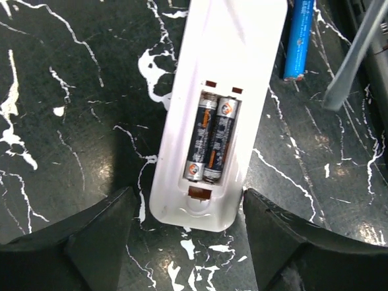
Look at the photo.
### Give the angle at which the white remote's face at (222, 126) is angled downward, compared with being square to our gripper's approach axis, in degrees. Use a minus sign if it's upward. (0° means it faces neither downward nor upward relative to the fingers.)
-39

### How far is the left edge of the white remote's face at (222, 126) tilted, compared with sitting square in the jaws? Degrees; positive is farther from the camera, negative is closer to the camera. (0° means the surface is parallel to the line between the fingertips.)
-6

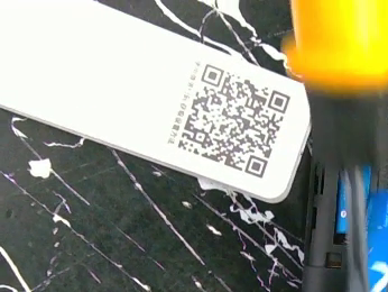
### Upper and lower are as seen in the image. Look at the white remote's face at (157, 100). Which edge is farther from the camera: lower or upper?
upper

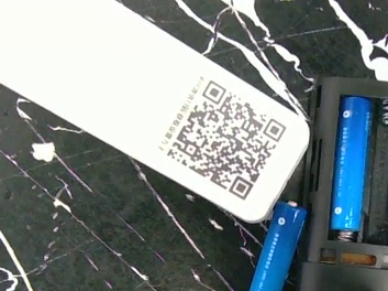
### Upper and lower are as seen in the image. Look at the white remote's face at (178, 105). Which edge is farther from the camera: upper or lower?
upper

